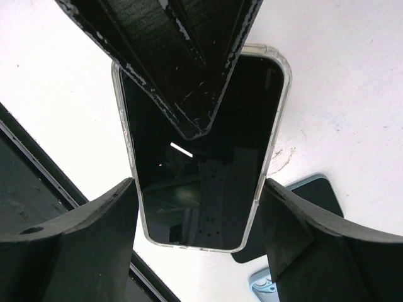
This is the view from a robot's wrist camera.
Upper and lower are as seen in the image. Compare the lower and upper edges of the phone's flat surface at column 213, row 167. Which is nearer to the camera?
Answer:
the upper edge
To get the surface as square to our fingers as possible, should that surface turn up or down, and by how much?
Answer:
turn it 13 degrees down
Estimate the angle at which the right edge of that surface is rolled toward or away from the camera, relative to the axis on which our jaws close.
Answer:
1 degree toward the camera
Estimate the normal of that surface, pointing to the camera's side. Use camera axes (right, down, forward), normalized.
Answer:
[-0.03, 0.60, -0.80]
